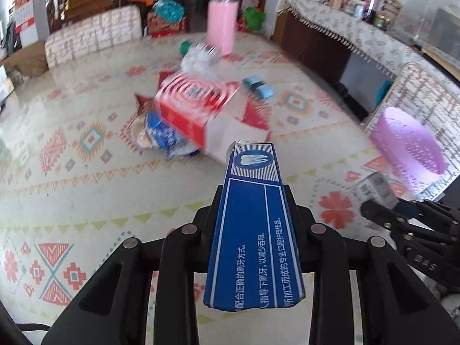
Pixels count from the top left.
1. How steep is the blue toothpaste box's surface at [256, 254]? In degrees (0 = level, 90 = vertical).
23 degrees
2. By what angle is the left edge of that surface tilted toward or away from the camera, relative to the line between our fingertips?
1 degree away
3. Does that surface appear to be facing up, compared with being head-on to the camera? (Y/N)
Y
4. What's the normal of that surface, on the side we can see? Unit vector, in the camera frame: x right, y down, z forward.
x=-0.07, y=-0.82, z=-0.57
